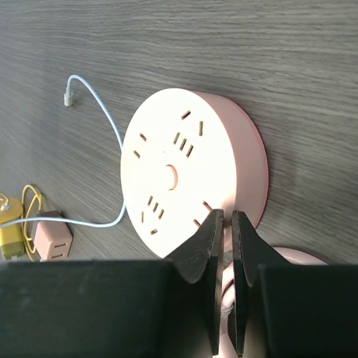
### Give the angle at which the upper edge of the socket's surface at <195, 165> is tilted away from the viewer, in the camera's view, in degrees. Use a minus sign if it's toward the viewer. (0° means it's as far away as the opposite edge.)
-3

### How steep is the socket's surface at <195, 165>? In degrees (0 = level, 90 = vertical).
2 degrees

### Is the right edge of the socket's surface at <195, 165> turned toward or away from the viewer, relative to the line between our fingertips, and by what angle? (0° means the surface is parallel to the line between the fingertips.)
38 degrees toward

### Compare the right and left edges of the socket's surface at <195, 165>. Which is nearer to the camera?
Right

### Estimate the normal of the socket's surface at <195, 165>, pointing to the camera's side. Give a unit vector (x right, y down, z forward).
x=-0.74, y=0.07, z=-0.66

